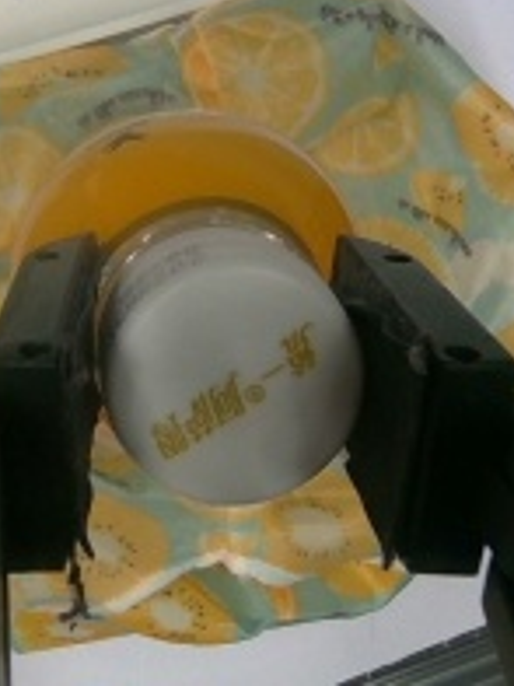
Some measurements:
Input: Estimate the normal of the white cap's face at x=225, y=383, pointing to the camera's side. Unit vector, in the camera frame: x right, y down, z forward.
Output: [0.21, 0.22, -0.95]
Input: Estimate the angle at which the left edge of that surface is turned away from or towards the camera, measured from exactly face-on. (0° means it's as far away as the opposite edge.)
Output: 10 deg towards the camera
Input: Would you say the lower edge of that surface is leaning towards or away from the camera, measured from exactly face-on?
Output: Away from the camera
